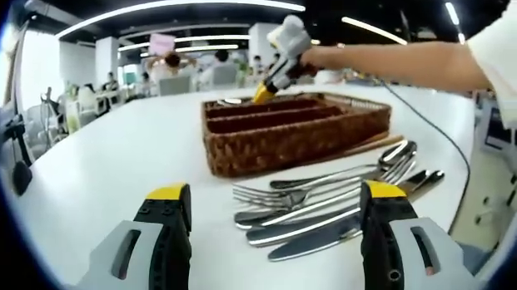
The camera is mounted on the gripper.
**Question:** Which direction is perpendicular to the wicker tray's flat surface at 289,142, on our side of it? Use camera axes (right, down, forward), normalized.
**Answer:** x=0.31, y=0.30, z=-0.90

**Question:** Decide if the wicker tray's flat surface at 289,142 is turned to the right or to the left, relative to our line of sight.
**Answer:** right

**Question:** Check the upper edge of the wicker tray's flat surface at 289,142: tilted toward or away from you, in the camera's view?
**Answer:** toward

